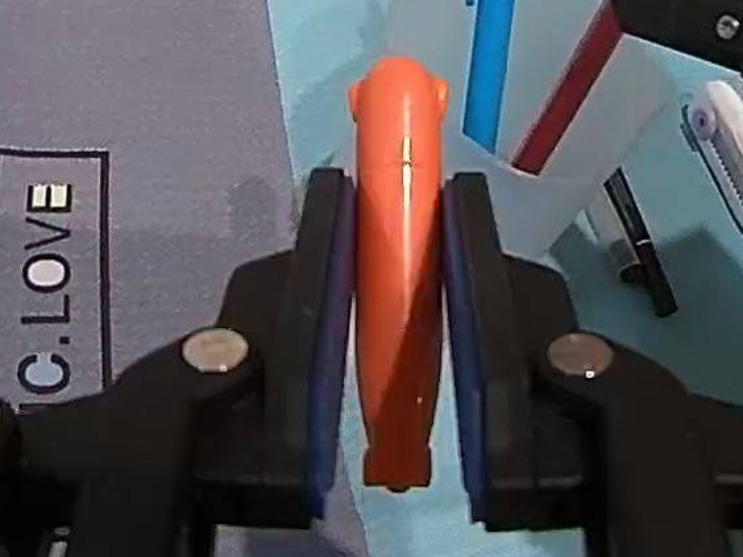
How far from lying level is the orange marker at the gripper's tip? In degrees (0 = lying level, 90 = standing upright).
20°
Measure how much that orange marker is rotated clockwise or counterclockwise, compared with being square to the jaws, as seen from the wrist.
0°
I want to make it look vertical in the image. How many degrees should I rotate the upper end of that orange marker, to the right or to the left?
0°
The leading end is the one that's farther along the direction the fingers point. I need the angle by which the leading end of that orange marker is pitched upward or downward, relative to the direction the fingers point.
47° upward
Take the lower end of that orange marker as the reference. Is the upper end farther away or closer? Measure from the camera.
farther away
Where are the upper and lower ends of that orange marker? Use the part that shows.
x=400, y=55 and x=399, y=490
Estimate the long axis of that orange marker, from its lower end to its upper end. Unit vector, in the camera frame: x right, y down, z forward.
x=0.01, y=-0.99, z=0.13
